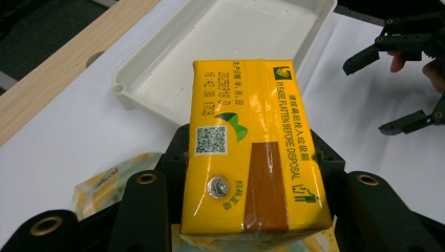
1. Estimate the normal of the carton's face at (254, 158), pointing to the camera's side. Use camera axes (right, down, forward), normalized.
[0.03, -0.46, -0.89]
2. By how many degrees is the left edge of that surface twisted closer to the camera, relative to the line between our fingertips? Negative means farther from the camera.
2
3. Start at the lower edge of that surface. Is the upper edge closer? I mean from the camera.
No
